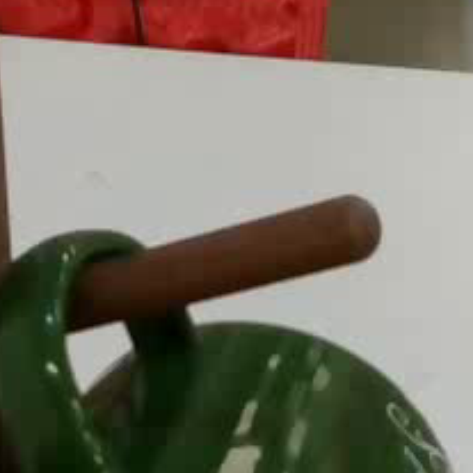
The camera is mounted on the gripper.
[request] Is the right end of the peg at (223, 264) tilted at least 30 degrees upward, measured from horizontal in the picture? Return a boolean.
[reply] false
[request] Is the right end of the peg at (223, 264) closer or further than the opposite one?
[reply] closer
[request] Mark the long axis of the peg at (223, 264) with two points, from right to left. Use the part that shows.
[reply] (379, 220) and (67, 308)
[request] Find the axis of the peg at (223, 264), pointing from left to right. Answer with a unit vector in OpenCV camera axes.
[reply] [0.81, -0.24, -0.54]
